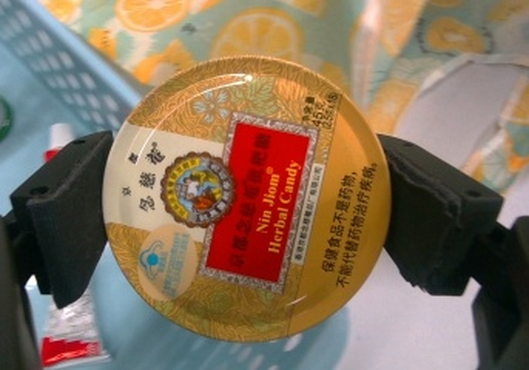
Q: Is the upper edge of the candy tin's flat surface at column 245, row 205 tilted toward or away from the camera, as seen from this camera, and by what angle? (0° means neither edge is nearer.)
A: 5 degrees toward the camera
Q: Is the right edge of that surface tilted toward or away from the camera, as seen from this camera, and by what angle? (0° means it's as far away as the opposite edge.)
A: 3 degrees away from the camera
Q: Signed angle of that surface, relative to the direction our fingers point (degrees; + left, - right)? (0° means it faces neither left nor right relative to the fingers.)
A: 3
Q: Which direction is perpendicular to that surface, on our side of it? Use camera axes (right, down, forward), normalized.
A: (0.10, 0.02, -0.99)
